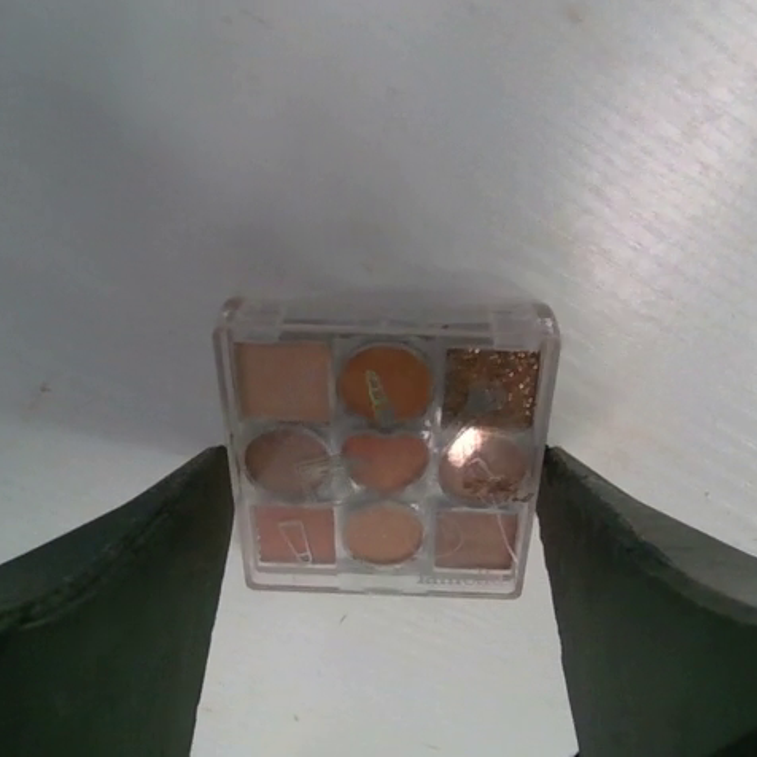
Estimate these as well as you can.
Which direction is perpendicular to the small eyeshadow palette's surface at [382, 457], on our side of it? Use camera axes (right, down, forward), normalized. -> x=-0.07, y=0.46, z=-0.89
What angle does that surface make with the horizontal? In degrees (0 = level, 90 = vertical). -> 4°
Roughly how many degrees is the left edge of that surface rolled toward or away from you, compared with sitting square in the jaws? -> 3° away from me
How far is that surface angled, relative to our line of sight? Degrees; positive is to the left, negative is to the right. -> 4
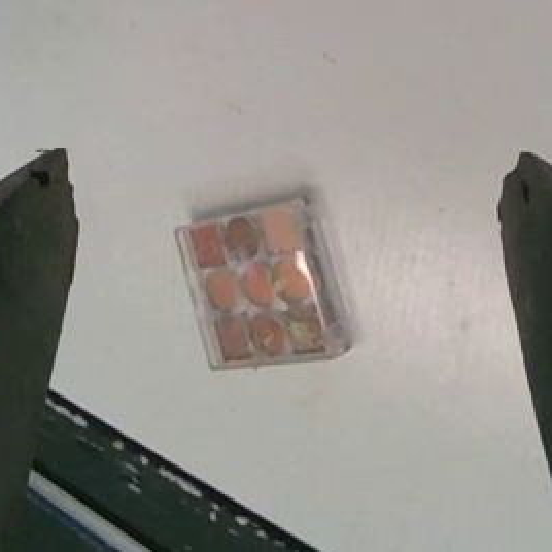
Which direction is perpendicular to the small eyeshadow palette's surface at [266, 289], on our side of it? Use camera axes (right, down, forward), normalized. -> x=-0.60, y=0.25, z=-0.76
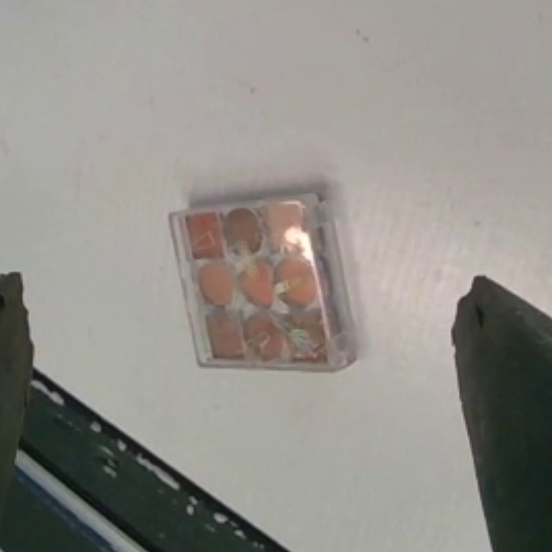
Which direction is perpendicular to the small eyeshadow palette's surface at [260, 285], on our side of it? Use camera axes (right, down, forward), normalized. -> x=-0.60, y=0.24, z=-0.76
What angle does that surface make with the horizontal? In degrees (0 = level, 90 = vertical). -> 1°
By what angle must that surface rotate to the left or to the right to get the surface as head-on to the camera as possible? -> turn it 39° to the right
